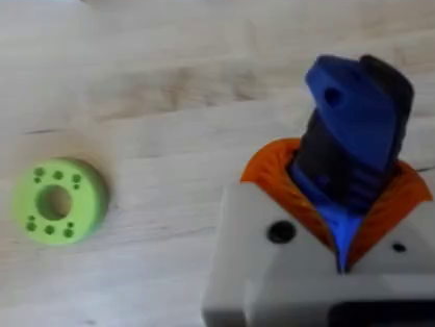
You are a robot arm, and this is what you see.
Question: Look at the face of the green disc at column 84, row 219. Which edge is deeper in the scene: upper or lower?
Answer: Lower

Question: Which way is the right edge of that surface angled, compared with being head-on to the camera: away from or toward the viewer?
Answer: Toward

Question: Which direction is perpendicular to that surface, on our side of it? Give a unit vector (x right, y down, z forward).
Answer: [-0.28, 0.09, -0.96]

